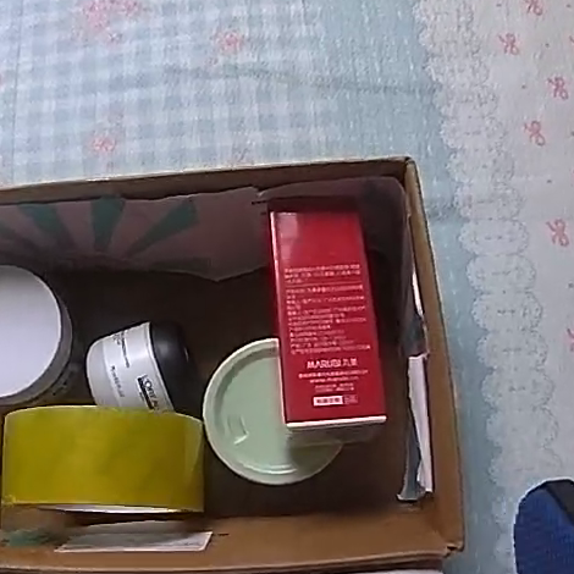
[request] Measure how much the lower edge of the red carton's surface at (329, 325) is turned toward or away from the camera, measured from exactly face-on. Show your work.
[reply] Normal (right, down, forward): x=0.03, y=-0.38, z=-0.93
Result: 19° toward the camera
